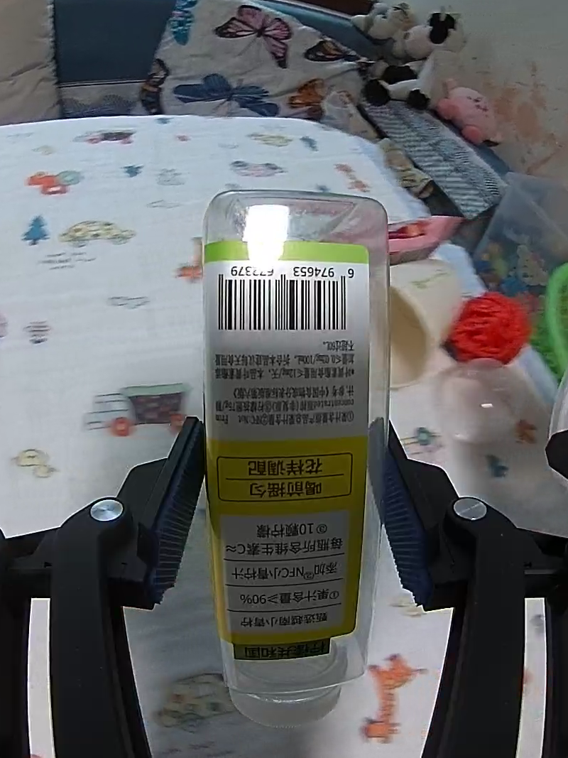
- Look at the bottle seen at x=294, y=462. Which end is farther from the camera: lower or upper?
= Lower
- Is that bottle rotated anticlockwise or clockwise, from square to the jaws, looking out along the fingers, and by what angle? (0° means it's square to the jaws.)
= Clockwise by 1°
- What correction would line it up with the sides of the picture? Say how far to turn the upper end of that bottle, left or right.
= Turn it left by 1°
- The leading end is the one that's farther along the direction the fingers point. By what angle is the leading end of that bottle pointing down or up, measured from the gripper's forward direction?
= Up by 73°
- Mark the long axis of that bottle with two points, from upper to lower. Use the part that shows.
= x=298, y=191 and x=287, y=726
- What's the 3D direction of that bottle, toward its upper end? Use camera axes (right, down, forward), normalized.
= [0.01, -0.99, -0.11]
